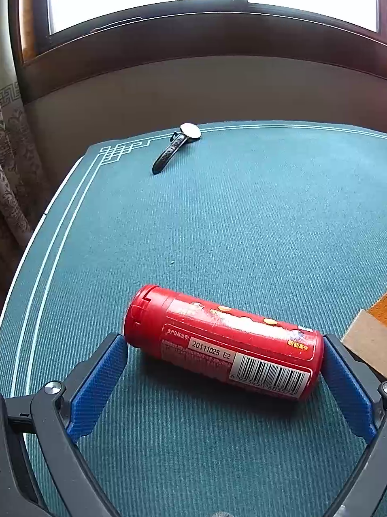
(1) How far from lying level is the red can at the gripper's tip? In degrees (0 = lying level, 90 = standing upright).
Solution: 3 degrees
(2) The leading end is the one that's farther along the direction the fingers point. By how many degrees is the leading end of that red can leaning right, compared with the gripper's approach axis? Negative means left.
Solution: -73
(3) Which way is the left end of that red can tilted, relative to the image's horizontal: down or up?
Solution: up
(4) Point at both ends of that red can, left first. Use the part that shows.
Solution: (128, 307) and (319, 371)
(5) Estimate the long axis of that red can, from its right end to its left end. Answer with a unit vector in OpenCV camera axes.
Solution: (-0.91, -0.26, 0.33)
